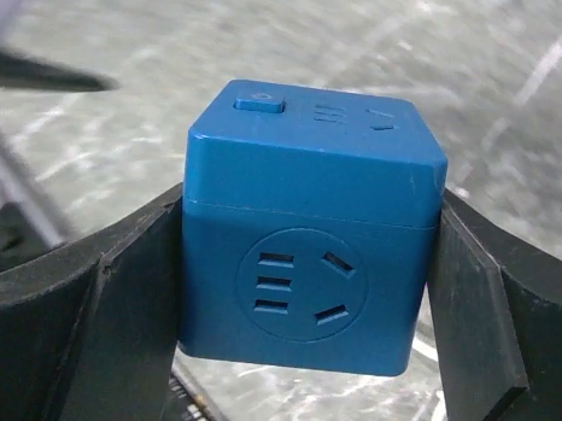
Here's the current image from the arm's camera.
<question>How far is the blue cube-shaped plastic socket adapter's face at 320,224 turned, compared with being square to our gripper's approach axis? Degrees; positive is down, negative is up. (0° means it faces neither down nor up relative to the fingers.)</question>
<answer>-36</answer>
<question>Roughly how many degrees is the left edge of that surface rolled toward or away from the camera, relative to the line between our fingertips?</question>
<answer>away by 1°</answer>
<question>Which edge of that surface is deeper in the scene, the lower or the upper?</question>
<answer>lower</answer>
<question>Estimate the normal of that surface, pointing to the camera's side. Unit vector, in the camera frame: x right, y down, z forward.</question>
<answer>x=-0.11, y=0.38, z=-0.92</answer>
